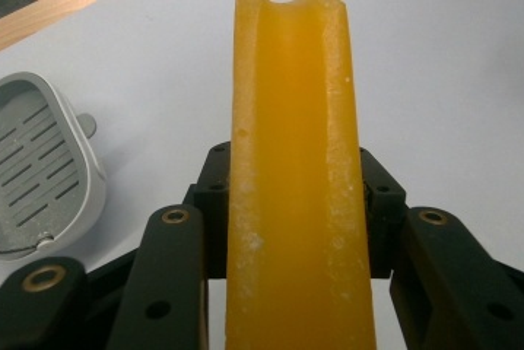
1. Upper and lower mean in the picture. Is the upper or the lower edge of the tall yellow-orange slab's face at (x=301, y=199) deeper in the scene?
Upper
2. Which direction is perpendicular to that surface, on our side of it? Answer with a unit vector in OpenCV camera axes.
[-0.02, -0.27, -0.96]
